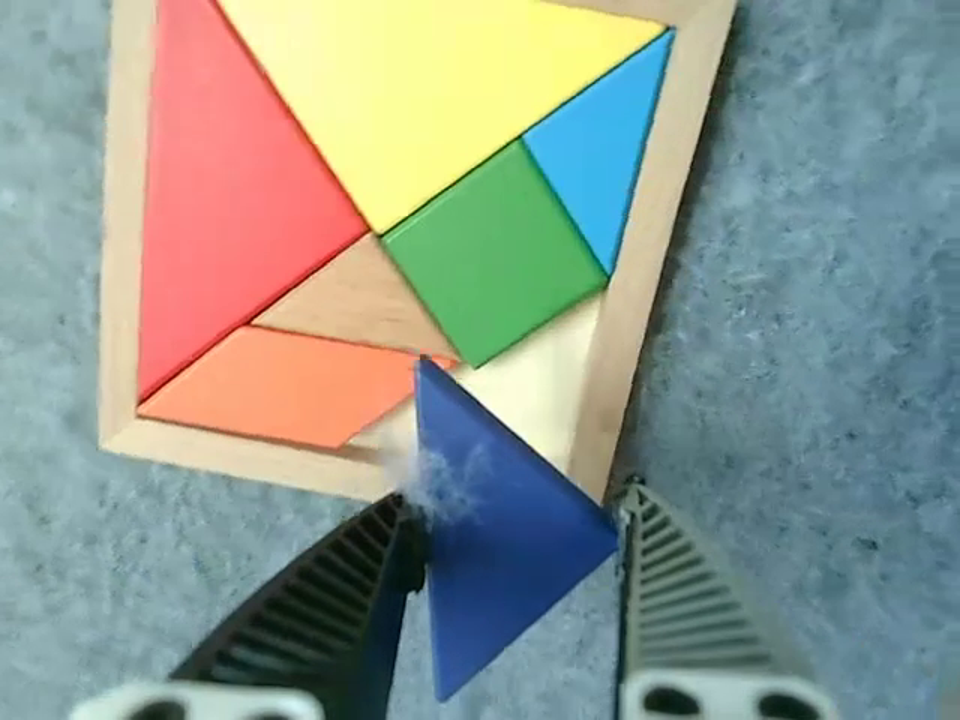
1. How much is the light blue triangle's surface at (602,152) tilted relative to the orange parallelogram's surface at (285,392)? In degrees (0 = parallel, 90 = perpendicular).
3 deg
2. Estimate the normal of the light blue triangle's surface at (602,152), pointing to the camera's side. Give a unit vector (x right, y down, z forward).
(-0.07, 0.32, -0.94)
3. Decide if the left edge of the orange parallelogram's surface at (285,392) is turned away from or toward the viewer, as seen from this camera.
Away
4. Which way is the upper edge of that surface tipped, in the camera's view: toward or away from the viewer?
Toward
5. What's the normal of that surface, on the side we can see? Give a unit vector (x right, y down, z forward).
(-0.11, 0.36, -0.93)
